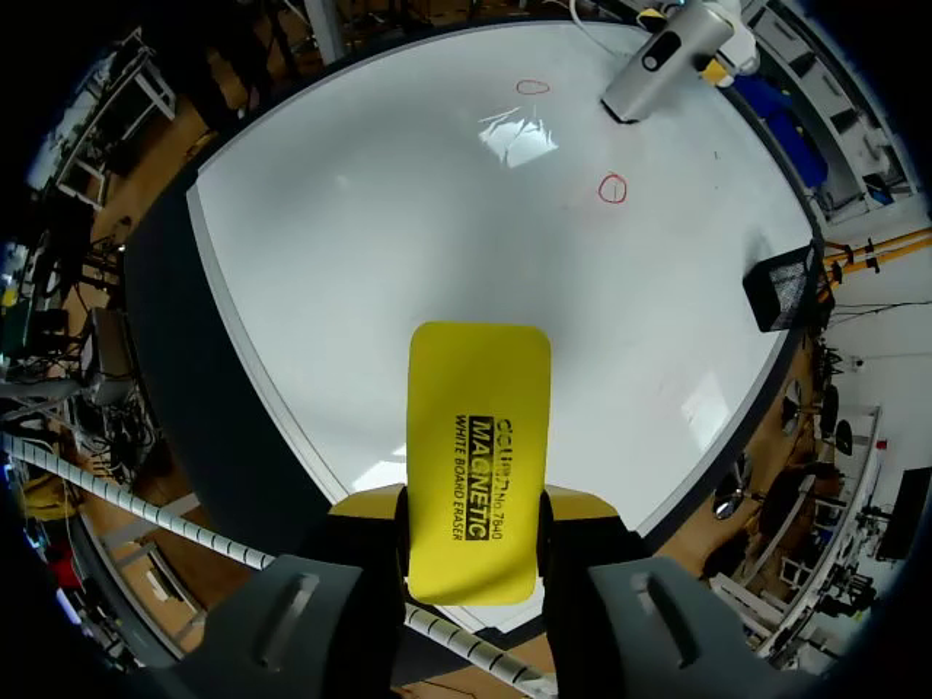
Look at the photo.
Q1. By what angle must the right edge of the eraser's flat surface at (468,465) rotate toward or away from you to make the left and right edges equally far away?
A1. turn it toward me by 1°

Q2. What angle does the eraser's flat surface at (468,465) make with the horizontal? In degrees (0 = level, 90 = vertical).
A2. 5°

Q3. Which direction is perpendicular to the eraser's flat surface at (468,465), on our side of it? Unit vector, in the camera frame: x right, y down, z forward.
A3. x=0.01, y=-0.14, z=-0.99

